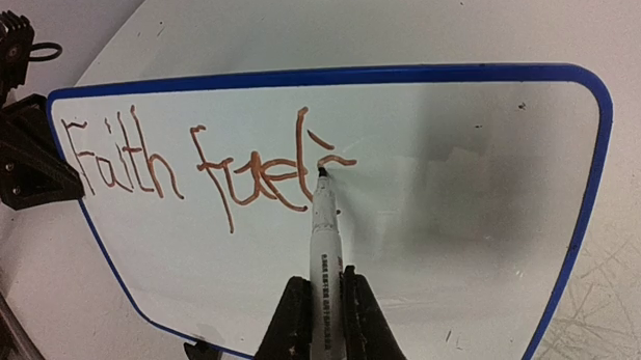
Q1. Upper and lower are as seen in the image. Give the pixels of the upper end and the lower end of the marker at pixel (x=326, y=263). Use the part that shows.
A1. (x=323, y=167) and (x=328, y=359)

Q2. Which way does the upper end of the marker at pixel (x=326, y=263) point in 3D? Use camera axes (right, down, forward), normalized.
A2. [0.00, -0.55, 0.84]

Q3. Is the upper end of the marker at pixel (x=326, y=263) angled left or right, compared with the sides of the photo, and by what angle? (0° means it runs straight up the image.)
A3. 1° left

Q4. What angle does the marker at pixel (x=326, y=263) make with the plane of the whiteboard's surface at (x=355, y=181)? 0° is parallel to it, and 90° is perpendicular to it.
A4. 74°

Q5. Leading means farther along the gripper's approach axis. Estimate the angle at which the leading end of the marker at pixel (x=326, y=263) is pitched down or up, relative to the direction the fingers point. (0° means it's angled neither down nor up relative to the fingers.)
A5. 4° down

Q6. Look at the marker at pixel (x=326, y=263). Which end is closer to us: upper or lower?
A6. the lower end

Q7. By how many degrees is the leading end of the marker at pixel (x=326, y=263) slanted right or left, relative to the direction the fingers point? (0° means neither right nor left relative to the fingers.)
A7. 1° left

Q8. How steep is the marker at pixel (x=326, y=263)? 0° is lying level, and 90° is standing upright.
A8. 29°

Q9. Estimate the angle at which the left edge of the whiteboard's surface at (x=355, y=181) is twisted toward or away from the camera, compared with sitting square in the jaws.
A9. 15° away from the camera

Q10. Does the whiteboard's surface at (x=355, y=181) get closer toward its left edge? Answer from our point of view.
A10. nope

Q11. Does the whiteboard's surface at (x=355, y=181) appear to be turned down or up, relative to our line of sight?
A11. down

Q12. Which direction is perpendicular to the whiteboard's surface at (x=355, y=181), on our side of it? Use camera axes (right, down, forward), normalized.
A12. [-0.27, 0.52, -0.81]

